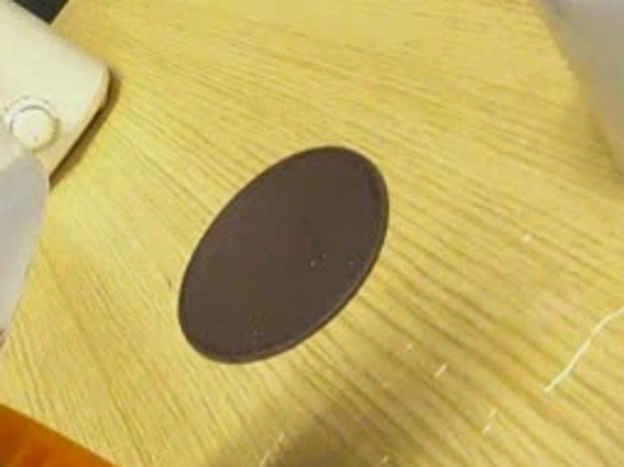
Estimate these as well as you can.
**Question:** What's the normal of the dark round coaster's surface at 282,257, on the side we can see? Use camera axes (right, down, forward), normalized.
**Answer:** [-0.57, -0.45, -0.68]

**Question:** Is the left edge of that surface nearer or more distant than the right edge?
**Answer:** more distant

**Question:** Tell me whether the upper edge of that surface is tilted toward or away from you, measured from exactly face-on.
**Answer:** away

